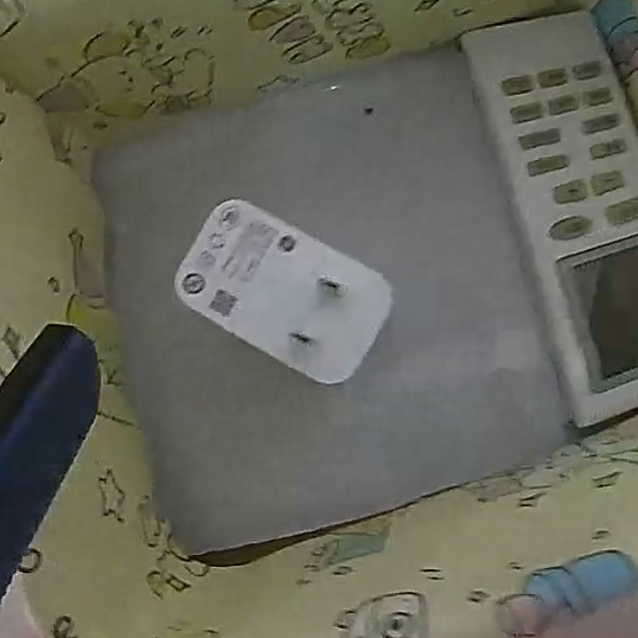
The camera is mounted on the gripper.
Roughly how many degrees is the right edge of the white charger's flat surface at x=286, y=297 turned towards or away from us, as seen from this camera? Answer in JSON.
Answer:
{"direction": "towards", "degrees": 9}
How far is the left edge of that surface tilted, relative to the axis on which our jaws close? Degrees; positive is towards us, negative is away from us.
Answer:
-3
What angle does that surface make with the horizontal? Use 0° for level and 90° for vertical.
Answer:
4°
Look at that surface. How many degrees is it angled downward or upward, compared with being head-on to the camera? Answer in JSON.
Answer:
{"direction": "up", "degrees": 2}
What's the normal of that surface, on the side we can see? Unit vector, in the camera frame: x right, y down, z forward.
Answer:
[-0.11, 0.00, -0.99]
